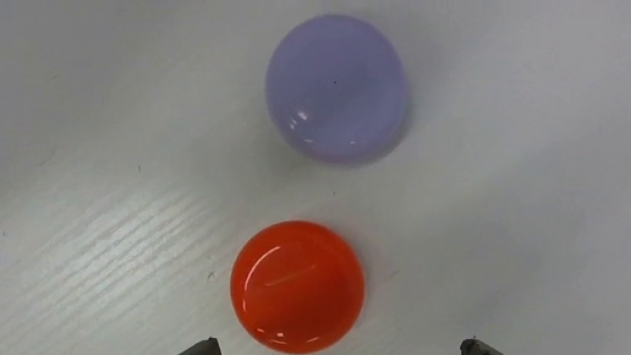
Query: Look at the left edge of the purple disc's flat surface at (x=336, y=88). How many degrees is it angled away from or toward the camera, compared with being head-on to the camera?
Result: 0 degrees.
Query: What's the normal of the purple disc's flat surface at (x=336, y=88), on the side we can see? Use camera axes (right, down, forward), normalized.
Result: x=-0.04, y=-0.04, z=-1.00
